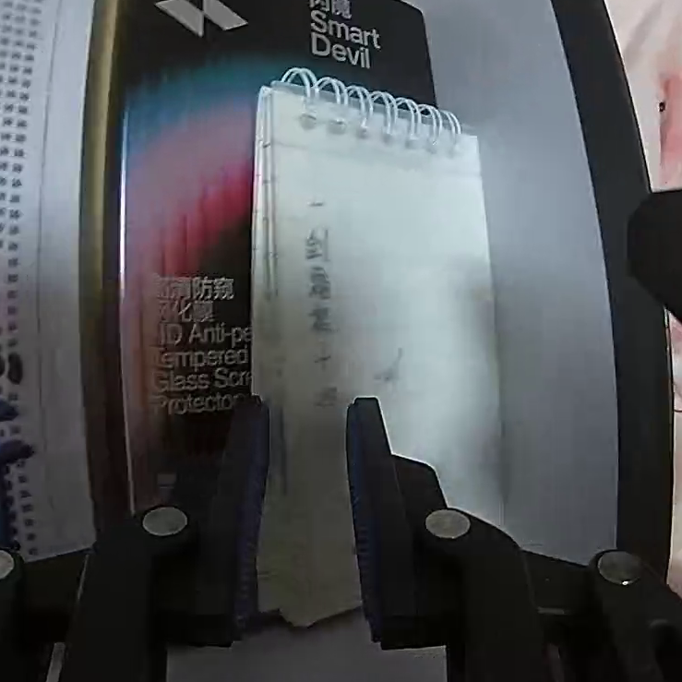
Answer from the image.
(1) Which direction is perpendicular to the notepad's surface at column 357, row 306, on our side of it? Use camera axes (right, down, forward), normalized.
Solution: x=0.50, y=-0.02, z=-0.87
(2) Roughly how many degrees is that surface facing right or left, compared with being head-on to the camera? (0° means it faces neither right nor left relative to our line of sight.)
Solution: Right by 32°.
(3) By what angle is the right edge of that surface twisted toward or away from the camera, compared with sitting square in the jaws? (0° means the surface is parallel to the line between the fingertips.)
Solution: Away from the camera by 26°.
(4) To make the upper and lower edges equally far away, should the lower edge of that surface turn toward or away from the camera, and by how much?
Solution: Turn it away from the camera by 5°.
